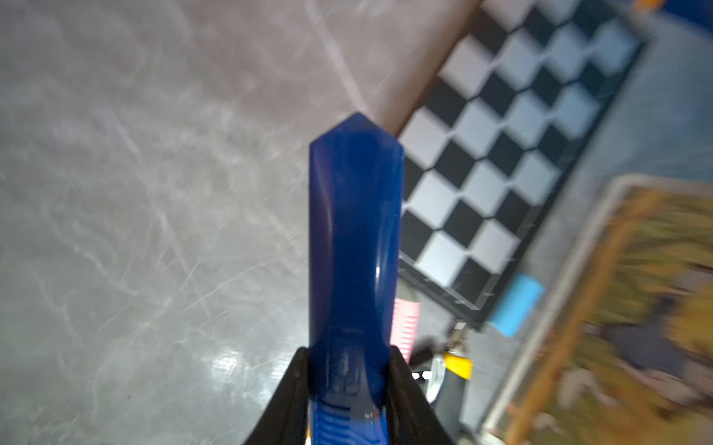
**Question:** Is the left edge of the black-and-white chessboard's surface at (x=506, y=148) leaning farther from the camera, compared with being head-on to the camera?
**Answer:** no

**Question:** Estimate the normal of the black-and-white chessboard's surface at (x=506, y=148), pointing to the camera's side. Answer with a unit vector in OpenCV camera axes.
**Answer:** (0.17, 0.04, -0.98)

